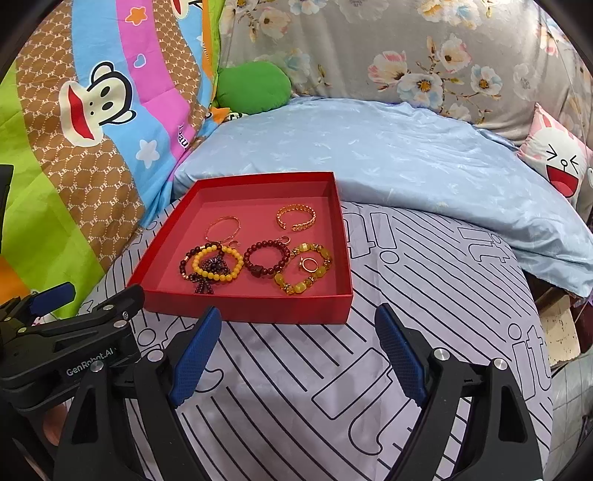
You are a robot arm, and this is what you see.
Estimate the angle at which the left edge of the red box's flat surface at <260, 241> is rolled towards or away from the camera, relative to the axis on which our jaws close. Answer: away by 4°
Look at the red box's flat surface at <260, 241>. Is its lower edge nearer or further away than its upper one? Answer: nearer
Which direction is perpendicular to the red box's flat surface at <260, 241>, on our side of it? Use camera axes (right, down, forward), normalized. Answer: [-0.06, -0.74, -0.67]
